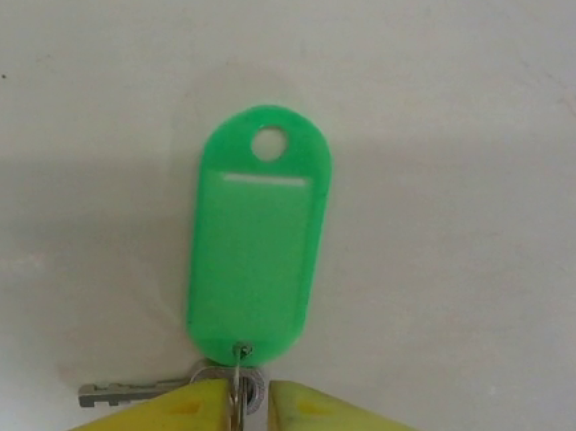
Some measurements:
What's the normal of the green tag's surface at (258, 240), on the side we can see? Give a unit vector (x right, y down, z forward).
(0.21, 0.35, -0.91)

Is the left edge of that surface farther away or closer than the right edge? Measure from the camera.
Closer.

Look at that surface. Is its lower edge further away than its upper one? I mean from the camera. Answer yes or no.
Yes.

